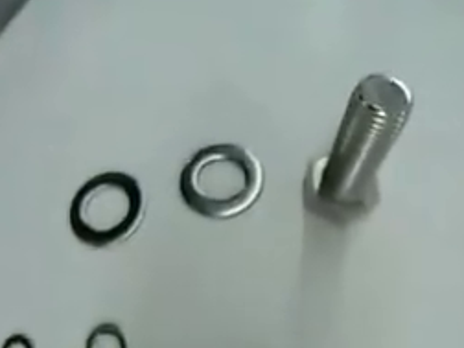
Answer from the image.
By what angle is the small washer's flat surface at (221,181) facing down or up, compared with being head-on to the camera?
30° up

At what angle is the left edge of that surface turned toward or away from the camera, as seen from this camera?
4° away

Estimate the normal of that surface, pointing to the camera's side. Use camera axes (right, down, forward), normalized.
(-0.03, -0.51, -0.86)

